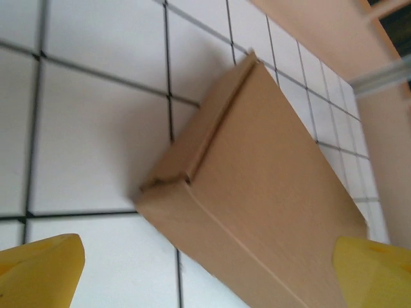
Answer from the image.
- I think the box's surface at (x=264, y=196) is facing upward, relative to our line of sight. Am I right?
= Yep
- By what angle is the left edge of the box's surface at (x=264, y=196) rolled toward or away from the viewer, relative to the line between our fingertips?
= 42° toward the viewer
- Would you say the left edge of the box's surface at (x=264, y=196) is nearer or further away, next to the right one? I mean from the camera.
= Nearer
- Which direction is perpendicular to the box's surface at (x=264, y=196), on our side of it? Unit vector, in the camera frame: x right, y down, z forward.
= (0.67, -0.25, -0.70)
